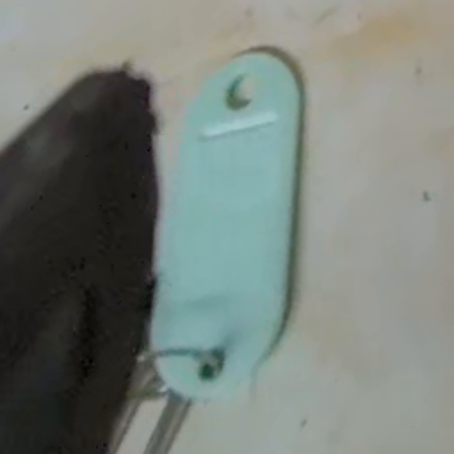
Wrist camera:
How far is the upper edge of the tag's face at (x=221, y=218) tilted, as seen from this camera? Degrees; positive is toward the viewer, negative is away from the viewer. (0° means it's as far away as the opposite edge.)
-20

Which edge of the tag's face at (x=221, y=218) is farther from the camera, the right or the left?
The left edge.

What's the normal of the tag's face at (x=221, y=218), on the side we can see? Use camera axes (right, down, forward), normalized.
[-0.51, -0.28, -0.81]

